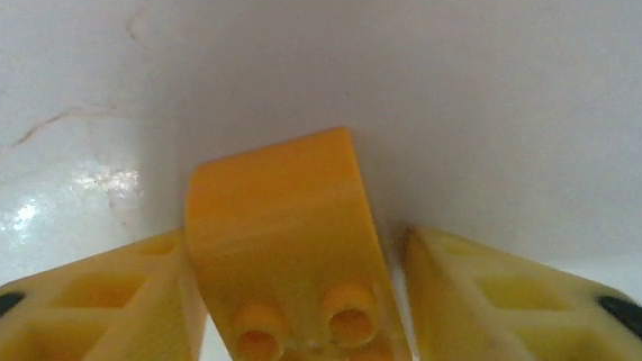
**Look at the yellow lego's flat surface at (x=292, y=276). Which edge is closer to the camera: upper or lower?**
upper

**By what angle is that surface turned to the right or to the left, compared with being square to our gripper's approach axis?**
1 degree right

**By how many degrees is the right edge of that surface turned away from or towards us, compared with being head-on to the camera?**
0 degrees

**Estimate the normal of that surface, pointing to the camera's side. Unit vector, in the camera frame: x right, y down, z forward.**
(0.05, 0.54, -0.84)

